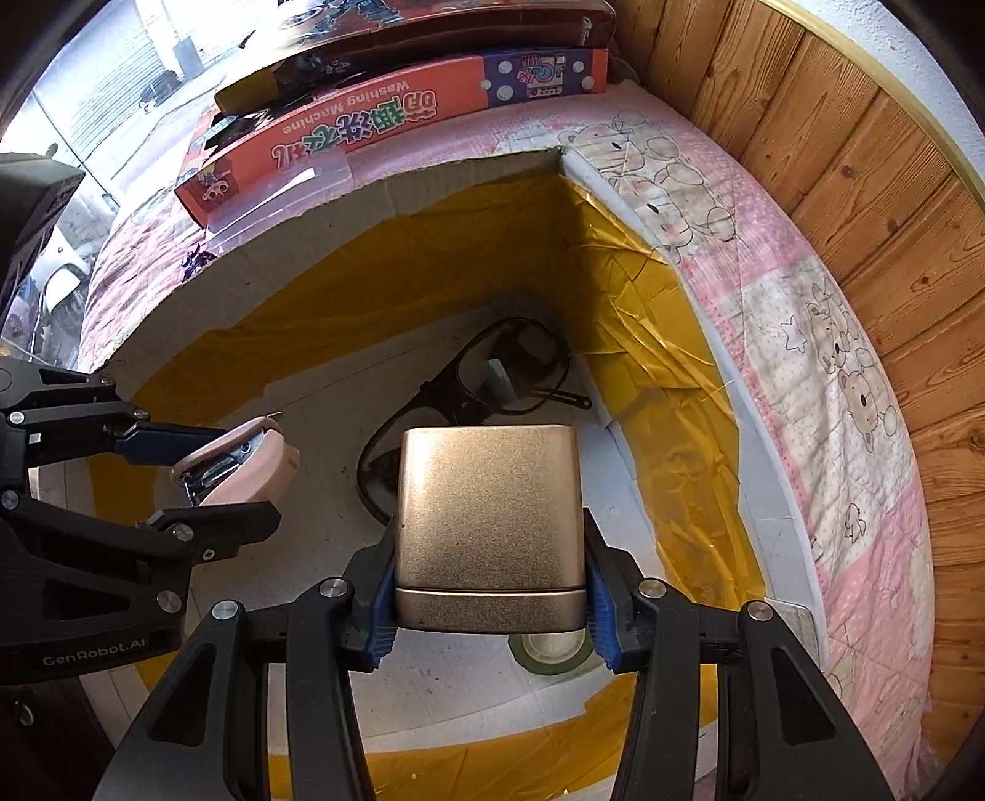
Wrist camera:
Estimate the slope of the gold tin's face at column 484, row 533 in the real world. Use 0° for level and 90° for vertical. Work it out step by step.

Normal (right, down, forward): x=-0.08, y=-0.39, z=-0.92
Up: x=0.00, y=-0.30, z=-0.95
Result: 7 deg

